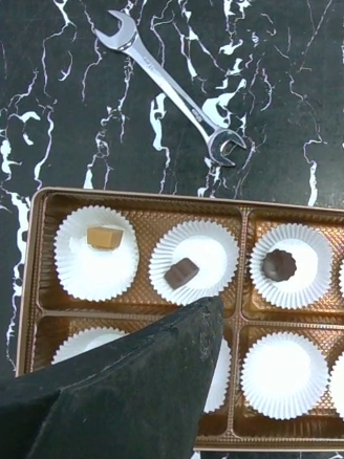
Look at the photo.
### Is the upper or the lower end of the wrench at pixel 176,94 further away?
upper

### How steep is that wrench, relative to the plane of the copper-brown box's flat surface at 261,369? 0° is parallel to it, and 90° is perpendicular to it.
4°

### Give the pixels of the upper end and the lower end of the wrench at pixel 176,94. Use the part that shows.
102,16 and 239,160

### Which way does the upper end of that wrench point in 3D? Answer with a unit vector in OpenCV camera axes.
(-0.66, -0.72, 0.21)

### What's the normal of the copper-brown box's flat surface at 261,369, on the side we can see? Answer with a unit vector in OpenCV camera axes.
(-0.27, -0.13, -0.95)

